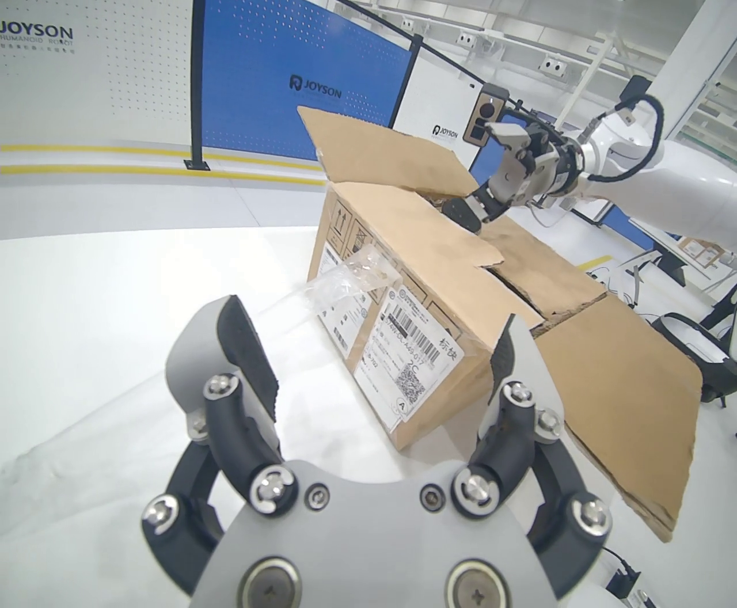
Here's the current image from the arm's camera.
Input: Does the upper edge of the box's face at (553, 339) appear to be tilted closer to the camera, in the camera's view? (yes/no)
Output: no
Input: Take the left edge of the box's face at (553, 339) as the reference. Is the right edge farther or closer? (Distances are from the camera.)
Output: farther
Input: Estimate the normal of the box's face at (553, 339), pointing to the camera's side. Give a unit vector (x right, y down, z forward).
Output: x=0.31, y=-0.70, z=-0.65
